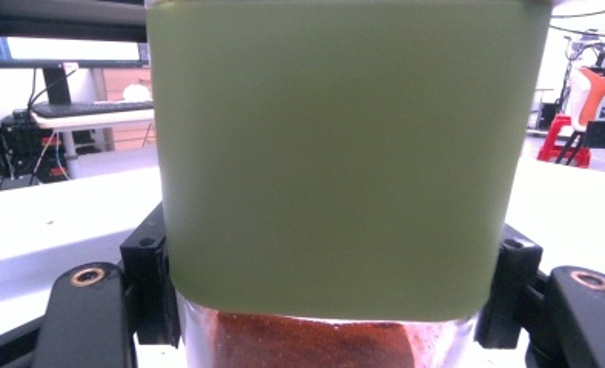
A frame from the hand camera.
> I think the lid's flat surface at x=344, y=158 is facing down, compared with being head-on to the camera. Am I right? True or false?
true
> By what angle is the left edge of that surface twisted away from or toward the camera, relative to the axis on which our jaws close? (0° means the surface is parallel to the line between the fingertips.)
away by 4°
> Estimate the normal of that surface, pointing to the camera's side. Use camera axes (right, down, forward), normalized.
(-0.01, 0.29, -0.96)
